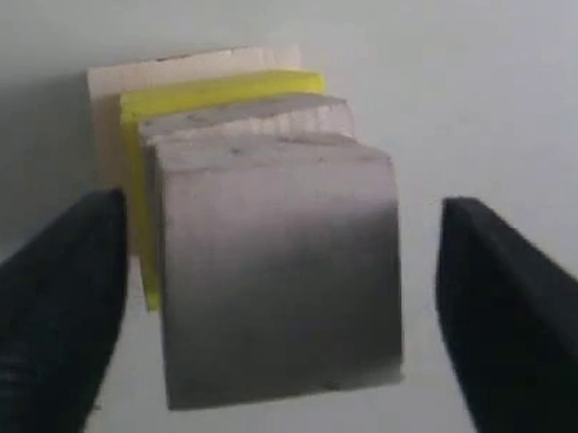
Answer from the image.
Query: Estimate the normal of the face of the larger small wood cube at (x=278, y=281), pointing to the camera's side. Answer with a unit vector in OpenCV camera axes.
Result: x=0.18, y=0.19, z=-0.96
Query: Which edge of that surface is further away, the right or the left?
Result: right
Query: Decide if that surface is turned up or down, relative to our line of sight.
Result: down
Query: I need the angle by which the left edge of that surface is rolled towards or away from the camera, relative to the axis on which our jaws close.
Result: 10° towards
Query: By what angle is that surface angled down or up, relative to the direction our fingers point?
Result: 22° up
